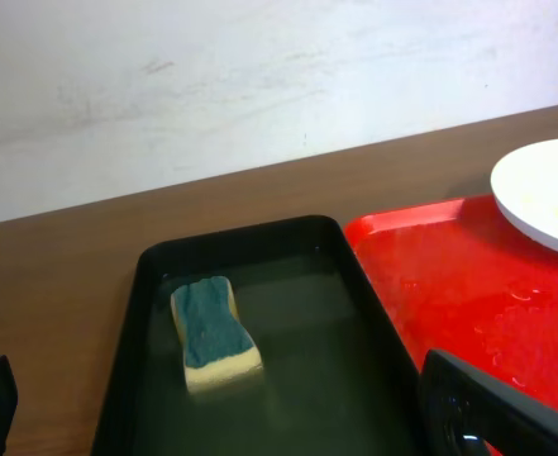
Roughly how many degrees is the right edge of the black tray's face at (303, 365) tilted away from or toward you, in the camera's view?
5° toward.
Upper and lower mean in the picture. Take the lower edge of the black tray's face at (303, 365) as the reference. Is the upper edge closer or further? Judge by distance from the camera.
Further.
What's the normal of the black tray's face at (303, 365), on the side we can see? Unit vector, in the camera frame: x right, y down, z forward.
(-0.12, -0.84, -0.52)
